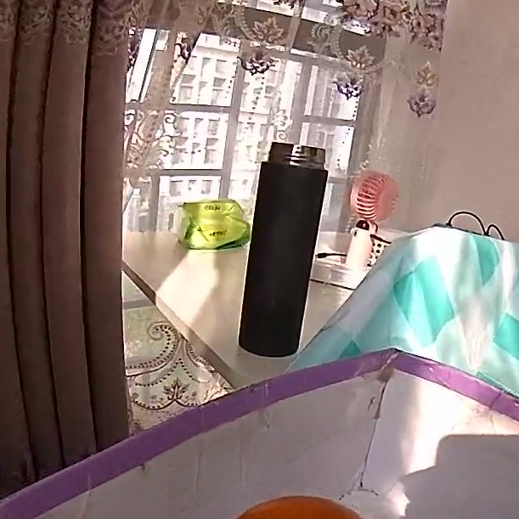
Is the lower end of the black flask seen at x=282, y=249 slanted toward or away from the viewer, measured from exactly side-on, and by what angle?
8 degrees away.

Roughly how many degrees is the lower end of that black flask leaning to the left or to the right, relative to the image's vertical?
9 degrees left.

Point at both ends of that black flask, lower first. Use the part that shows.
x=266, y=356 and x=299, y=144

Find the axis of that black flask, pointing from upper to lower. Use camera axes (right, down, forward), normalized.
(-0.13, 0.98, 0.16)

